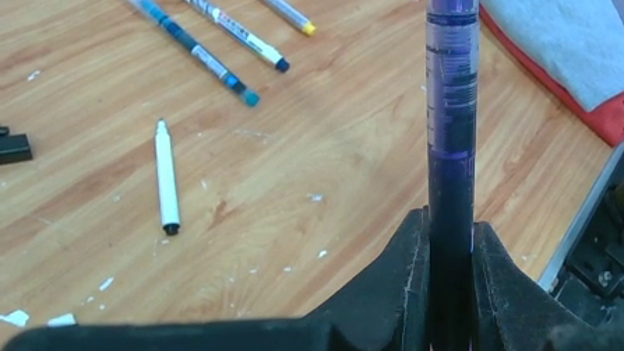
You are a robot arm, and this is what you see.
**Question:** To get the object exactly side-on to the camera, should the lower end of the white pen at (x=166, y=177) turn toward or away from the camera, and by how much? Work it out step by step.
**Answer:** Ends: lower (x=171, y=235); upper (x=161, y=119)
Axis, upper to lower (right, down, forward): [0.19, 0.84, -0.51]
Result: turn it 33° away from the camera

